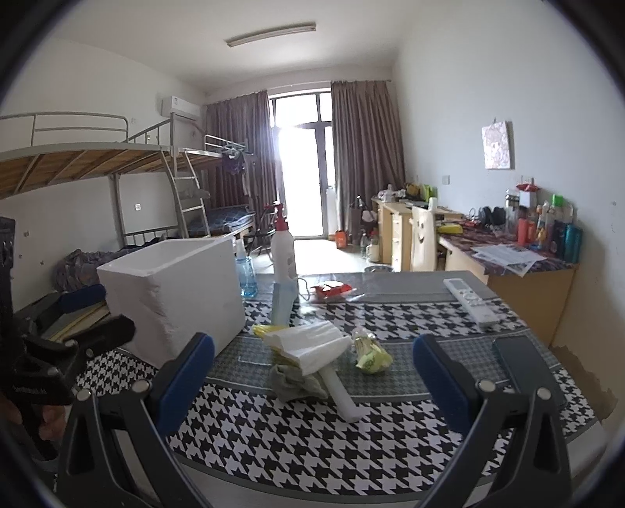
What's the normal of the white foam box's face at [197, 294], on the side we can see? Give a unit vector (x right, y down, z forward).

(0.95, 0.03, -0.30)

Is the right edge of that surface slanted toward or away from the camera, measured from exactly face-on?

away

